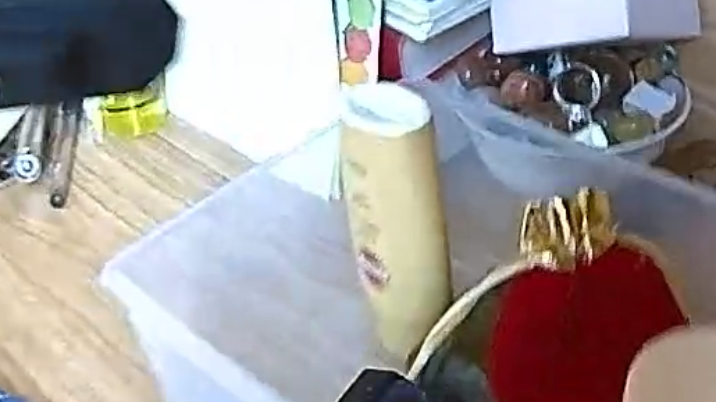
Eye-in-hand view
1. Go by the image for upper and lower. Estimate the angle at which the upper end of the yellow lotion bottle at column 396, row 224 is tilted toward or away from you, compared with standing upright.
4° away
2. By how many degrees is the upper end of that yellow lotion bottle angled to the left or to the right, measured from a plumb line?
1° left
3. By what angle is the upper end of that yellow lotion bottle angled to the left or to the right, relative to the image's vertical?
7° left
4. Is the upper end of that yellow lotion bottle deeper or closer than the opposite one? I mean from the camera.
closer
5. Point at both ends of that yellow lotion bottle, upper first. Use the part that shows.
column 382, row 83 and column 418, row 364
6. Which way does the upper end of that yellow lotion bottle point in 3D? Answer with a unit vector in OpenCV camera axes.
[-0.12, -0.85, -0.52]
